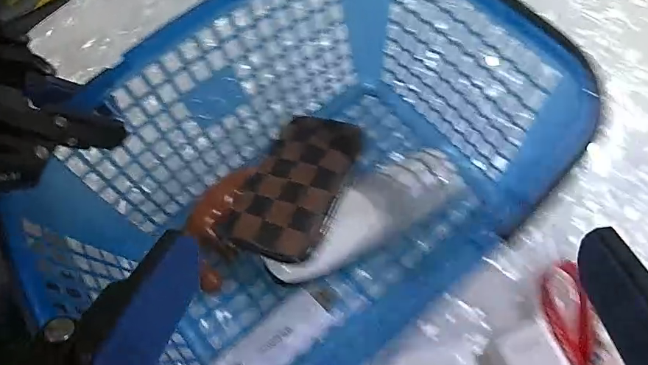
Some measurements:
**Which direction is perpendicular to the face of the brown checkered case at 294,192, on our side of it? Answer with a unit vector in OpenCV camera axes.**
[-0.23, -0.47, -0.85]

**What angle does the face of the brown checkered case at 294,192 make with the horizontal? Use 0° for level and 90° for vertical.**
8 degrees.

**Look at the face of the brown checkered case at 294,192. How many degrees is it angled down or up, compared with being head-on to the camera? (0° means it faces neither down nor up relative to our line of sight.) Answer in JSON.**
{"direction": "up", "degrees": 28}

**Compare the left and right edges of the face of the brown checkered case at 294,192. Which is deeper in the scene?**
The left edge.

